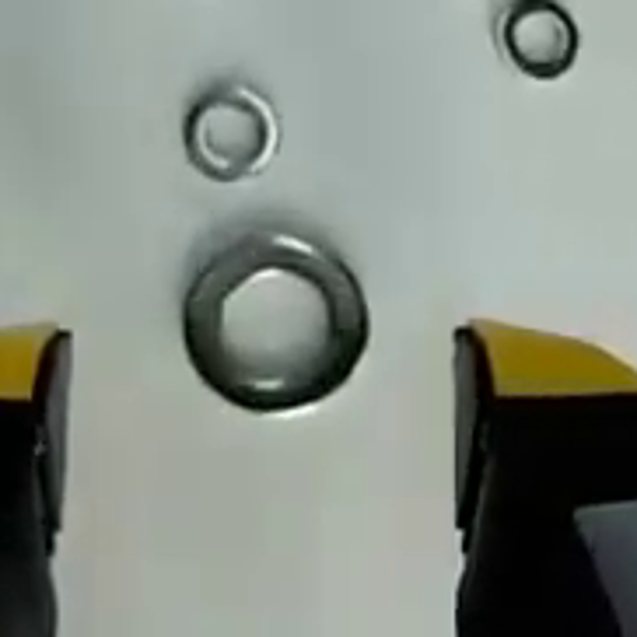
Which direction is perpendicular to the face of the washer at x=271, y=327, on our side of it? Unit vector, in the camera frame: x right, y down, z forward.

x=0.06, y=0.08, z=-1.00

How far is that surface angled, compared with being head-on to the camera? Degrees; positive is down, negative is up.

5

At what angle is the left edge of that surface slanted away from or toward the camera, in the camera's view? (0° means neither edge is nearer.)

0°.

